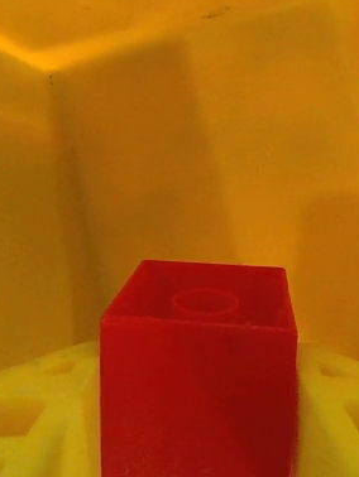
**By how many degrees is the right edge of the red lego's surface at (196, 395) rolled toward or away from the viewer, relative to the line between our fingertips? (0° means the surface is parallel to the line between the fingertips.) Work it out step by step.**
Normal (right, down, forward): [-0.08, 0.20, -0.98]
Line between the fingertips: [1.00, 0.00, -0.04]
Result: 2 degrees toward

